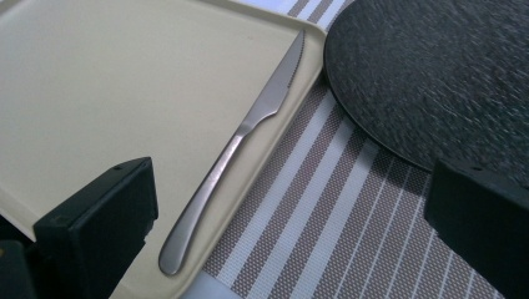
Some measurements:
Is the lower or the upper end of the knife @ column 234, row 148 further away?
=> The upper end
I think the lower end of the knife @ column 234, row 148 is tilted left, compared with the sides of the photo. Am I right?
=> Yes
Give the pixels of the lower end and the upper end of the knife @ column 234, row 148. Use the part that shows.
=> column 155, row 268 and column 309, row 35
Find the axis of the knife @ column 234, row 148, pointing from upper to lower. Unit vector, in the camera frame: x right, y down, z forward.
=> [-0.49, 0.80, -0.35]
